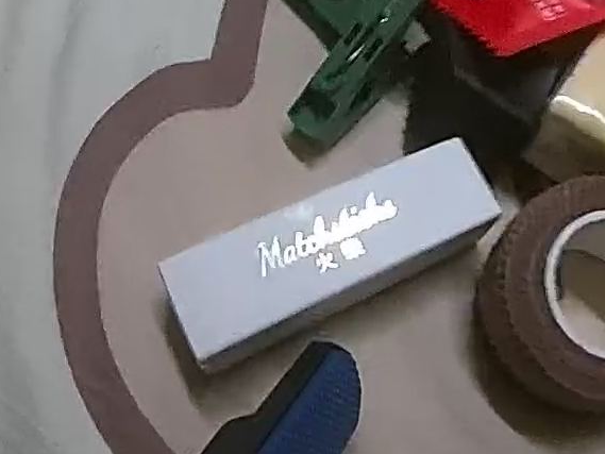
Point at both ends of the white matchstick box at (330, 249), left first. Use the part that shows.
(180, 327) and (484, 173)
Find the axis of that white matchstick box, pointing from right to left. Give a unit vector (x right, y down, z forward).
[-0.89, 0.42, -0.17]
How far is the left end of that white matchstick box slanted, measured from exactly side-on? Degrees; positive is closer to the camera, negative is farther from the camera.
12
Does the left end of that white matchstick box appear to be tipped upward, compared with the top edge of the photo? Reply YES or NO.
NO
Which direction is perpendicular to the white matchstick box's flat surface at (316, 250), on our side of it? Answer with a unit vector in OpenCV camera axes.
[0.02, -0.33, -0.94]
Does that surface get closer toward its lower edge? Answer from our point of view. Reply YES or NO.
YES
